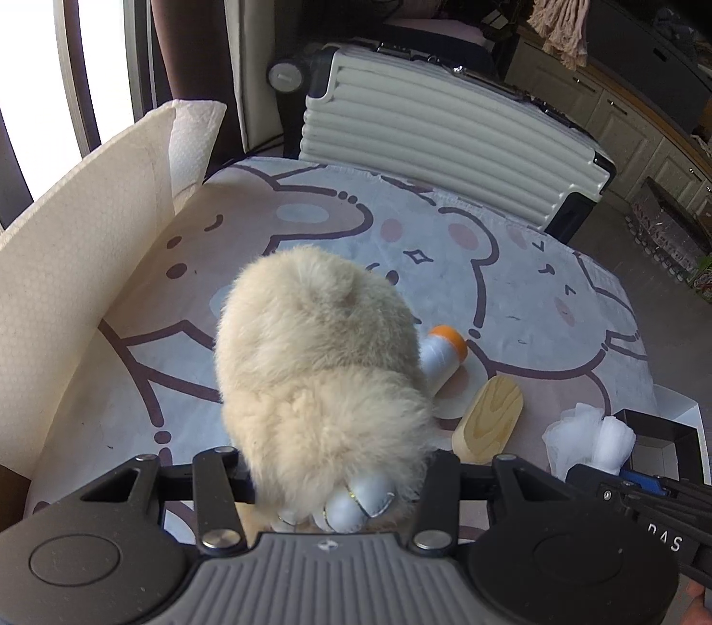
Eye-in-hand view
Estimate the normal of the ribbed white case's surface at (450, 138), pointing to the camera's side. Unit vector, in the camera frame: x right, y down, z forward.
[-0.14, 0.76, -0.63]
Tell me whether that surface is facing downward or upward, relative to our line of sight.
down
